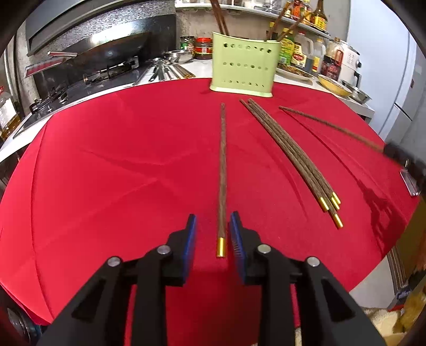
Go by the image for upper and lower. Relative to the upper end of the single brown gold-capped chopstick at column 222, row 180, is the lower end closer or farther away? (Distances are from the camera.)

Closer.

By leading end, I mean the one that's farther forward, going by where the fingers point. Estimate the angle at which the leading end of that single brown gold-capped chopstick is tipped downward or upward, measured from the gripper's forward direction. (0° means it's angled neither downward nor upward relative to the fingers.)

Up by 36°.

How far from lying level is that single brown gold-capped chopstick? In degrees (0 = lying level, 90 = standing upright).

0°.

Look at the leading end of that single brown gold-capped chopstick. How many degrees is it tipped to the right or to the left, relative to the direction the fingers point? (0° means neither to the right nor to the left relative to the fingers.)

Right by 4°.

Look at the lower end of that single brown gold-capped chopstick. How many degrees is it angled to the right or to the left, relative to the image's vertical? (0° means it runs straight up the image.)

Left by 1°.

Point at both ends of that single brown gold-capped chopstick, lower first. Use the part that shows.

column 220, row 258 and column 223, row 102

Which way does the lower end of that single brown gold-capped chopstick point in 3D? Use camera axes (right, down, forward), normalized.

(-0.05, 0.76, -0.65)

